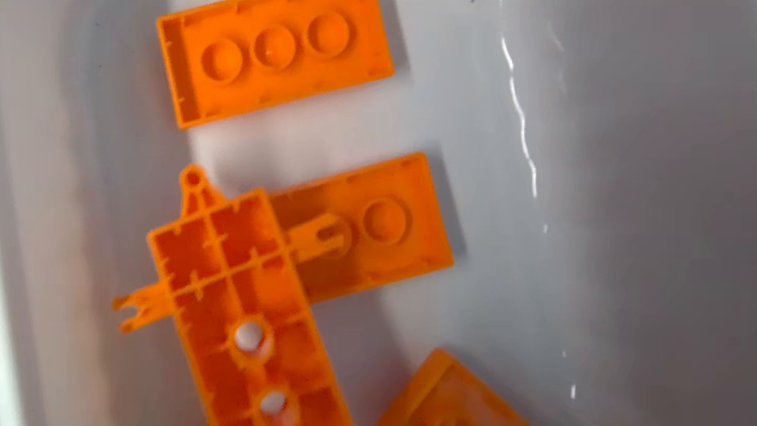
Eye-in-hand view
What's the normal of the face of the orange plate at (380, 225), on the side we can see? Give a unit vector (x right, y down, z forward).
x=0.35, y=0.03, z=-0.93
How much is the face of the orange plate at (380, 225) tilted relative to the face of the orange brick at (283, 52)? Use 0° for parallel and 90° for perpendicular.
6 degrees
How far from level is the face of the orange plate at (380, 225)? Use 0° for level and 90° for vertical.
3 degrees
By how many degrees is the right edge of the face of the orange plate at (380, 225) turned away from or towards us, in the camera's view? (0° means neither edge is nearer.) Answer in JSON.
{"direction": "away", "degrees": 21}
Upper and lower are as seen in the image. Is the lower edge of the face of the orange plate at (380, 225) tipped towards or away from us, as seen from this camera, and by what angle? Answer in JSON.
{"direction": "away", "degrees": 3}
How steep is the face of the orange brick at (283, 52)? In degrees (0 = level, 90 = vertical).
5 degrees
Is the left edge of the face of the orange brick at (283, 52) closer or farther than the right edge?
Closer
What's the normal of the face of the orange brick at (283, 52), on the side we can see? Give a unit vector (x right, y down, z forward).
x=0.32, y=0.13, z=-0.94
